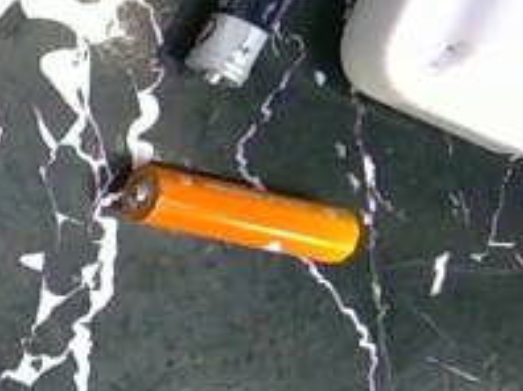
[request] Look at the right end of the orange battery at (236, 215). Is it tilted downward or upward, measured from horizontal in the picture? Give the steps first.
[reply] Ends: right (358, 243); left (123, 190)
Result: downward
